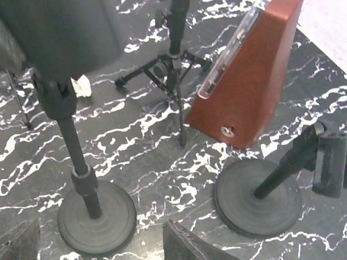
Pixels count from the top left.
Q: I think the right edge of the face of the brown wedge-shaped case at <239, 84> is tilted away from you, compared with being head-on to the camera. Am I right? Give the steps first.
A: Normal (right, down, forward): (-0.49, 0.65, -0.59)
Result: no
